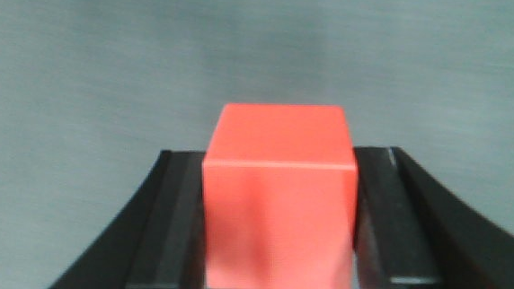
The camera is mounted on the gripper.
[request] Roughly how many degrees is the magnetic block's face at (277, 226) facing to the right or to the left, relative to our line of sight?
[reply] To the left by 2°.
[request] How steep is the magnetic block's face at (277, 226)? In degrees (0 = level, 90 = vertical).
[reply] 5°.
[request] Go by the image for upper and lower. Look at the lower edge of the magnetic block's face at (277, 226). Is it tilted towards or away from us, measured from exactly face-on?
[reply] Away from us.
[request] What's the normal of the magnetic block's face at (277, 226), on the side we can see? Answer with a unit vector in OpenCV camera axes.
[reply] [-0.06, 0.43, -0.90]
